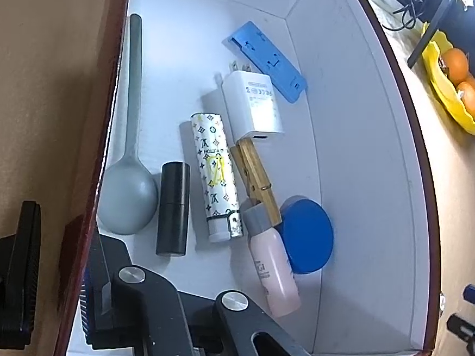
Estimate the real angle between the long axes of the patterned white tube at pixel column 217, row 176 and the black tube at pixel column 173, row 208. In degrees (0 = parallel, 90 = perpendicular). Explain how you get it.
Ends: upper column 203, row 111; lower column 227, row 241
Axis, lower to upper (right, down, forward): [-0.21, -0.95, 0.24]
Other ends: upper column 175, row 161; lower column 170, row 256
Other axis, lower to upper: [-0.05, -0.95, 0.30]
Result: 10 deg
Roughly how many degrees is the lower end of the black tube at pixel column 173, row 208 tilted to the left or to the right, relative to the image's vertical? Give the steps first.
Ends: lower column 170, row 256; upper column 175, row 161
Result: Left by 3 deg
